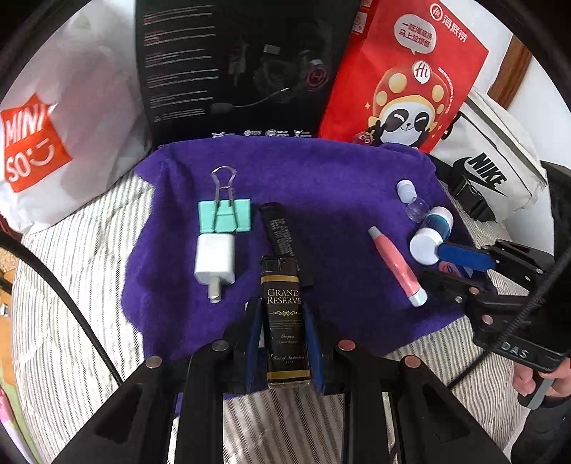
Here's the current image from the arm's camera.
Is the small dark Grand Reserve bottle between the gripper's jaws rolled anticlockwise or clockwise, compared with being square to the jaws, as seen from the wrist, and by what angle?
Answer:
5° anticlockwise.
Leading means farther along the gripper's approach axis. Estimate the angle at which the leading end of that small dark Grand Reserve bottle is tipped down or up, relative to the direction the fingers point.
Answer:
47° up.
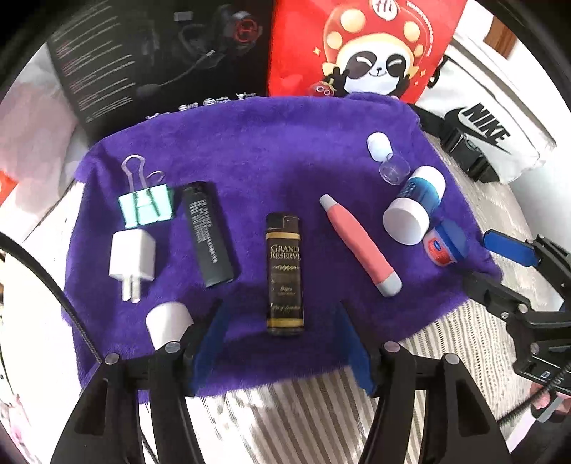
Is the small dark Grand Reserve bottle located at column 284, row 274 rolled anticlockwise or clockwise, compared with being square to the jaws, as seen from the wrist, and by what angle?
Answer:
0°.
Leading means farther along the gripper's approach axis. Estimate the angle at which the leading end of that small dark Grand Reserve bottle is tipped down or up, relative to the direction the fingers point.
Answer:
55° up.
